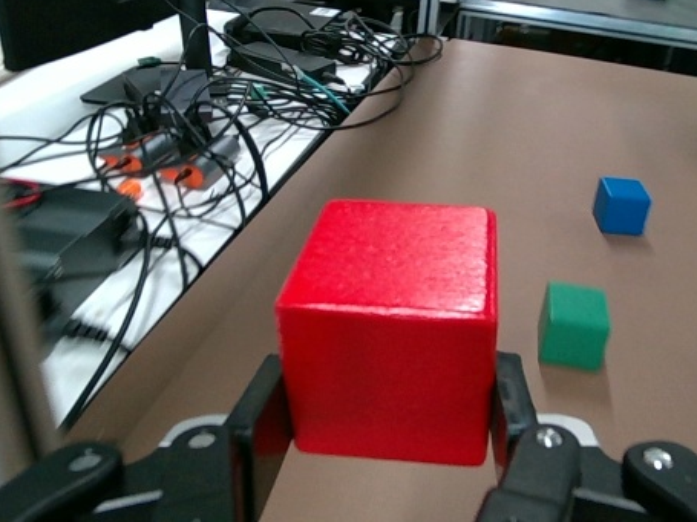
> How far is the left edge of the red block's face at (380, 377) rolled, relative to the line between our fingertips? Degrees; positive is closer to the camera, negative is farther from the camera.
-4
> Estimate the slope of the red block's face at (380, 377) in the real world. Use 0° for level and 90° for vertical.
89°.
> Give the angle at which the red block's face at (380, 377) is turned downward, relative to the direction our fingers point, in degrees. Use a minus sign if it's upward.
19
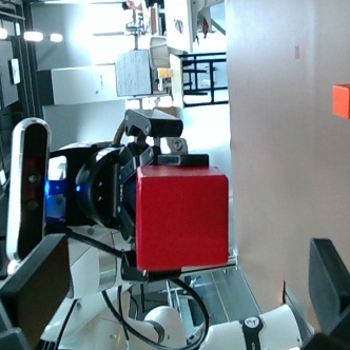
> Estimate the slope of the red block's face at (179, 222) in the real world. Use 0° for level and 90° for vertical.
86°.
